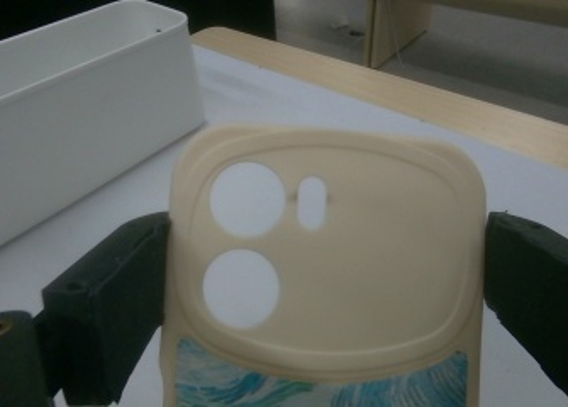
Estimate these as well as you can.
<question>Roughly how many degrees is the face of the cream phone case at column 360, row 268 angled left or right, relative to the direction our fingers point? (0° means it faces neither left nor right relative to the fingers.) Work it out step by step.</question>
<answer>Normal (right, down, forward): (-0.02, 0.02, -1.00)
Fingers: (0.02, -0.31, 0.95)
Result: 0 degrees</answer>
